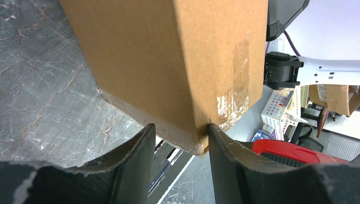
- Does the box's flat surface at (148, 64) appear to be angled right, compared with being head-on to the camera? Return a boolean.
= false
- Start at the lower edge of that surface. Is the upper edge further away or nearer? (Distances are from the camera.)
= nearer
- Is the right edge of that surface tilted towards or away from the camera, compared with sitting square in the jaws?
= towards
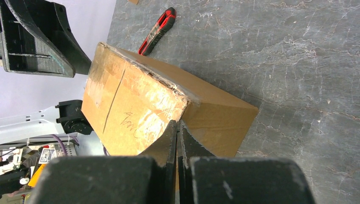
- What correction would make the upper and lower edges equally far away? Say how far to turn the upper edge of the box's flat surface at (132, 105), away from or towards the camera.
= turn it towards the camera by 7 degrees
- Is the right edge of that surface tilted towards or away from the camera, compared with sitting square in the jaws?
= towards
